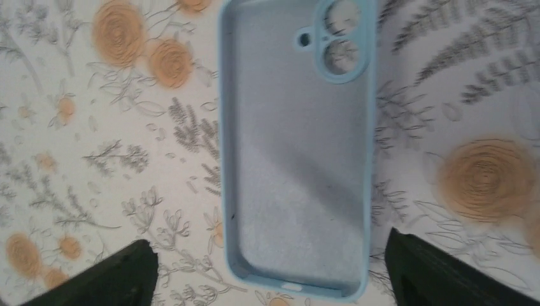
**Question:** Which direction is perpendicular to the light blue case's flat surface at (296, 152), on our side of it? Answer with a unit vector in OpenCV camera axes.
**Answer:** x=-0.28, y=0.16, z=-0.95

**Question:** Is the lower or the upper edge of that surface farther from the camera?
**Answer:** lower

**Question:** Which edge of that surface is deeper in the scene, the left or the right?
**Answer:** left

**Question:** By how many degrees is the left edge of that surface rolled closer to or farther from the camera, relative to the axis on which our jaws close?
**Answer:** 14° farther

